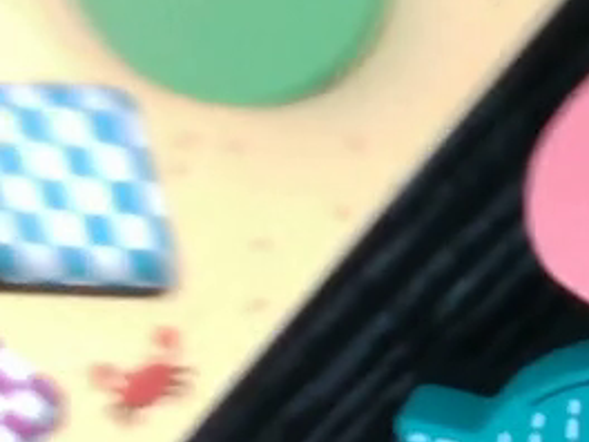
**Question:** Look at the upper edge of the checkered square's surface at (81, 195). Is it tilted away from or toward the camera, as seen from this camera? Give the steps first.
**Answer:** Normal (right, down, forward): [-0.27, 0.23, -0.93]
Result: Toward the camera

